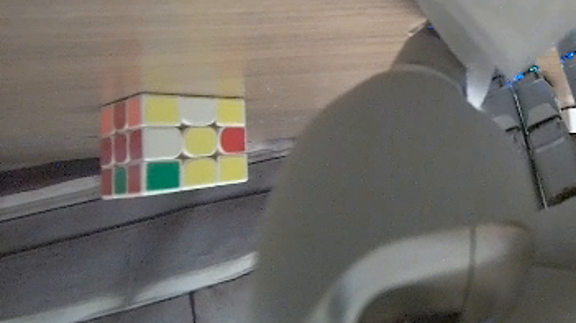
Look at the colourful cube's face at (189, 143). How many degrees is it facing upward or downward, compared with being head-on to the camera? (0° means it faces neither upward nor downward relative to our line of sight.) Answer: upward by 4 deg
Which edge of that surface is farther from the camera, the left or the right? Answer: the right edge
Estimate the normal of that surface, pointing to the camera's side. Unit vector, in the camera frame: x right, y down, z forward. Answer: (0.55, -0.04, -0.84)
